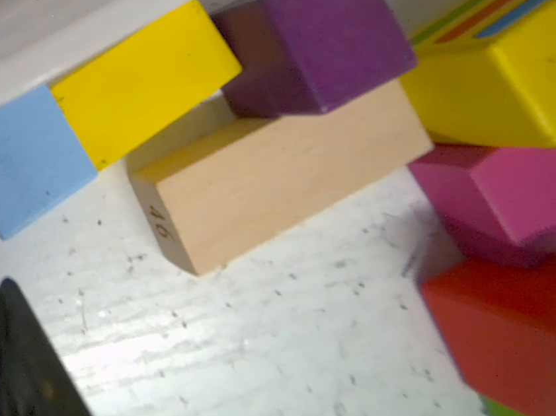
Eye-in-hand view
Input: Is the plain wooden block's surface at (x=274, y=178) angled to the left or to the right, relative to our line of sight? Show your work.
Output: Normal (right, down, forward): x=0.65, y=0.16, z=-0.74
Result: to the right
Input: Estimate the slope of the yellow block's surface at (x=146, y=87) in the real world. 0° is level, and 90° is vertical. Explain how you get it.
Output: Normal (right, down, forward): x=0.64, y=0.15, z=-0.75
Up: x=0.64, y=0.13, z=-0.76
Result: 1°
